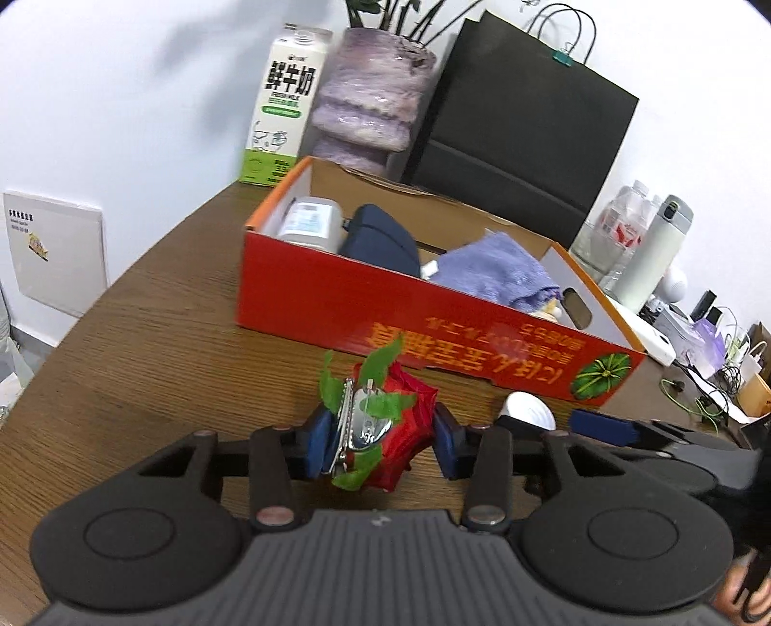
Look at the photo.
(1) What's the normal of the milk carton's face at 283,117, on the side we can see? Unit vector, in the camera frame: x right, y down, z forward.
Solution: x=0.19, y=0.60, z=-0.78
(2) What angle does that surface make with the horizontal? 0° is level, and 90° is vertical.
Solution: 89°
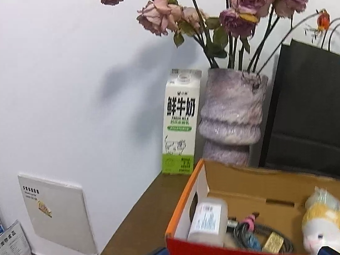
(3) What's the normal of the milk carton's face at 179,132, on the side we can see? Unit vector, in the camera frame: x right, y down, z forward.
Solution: x=-0.12, y=0.23, z=-0.97
